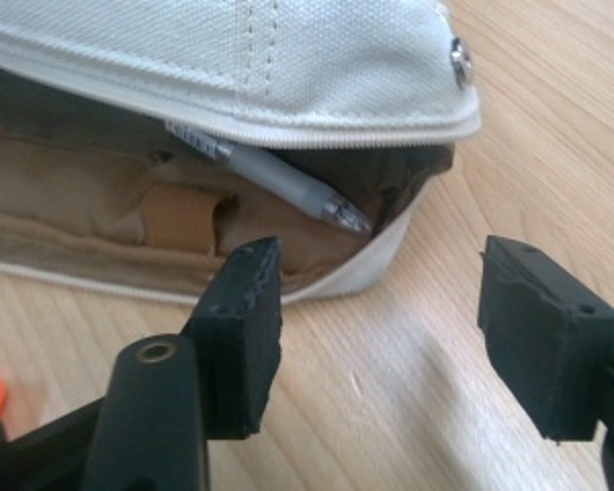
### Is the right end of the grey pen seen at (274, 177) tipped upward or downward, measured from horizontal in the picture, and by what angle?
downward by 27 degrees

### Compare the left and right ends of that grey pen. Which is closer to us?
the right end

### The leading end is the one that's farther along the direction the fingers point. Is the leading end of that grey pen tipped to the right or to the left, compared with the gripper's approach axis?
to the left

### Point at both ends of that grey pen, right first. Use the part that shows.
(372, 227) and (167, 121)

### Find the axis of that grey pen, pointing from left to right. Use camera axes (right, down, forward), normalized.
(0.84, 0.46, -0.27)

